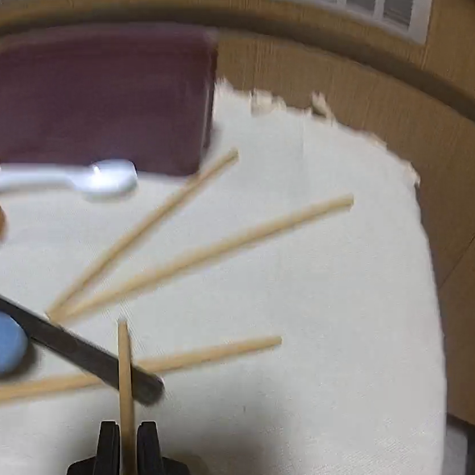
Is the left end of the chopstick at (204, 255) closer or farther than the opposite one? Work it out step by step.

Ends: left (57, 320); right (353, 198)
Axis, right to left (right, down, forward): [-0.77, 0.32, -0.55]
Result: Closer

